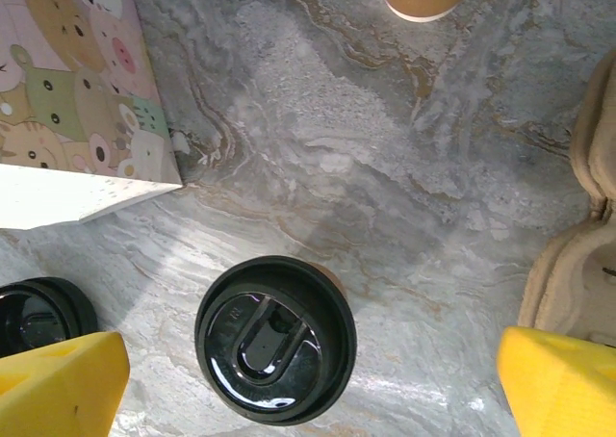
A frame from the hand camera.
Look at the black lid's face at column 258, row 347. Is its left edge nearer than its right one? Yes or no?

No.

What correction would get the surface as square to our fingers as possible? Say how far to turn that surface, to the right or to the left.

Turn it 18° right.

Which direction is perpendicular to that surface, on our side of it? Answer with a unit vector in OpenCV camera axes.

[-0.29, 0.03, -0.96]

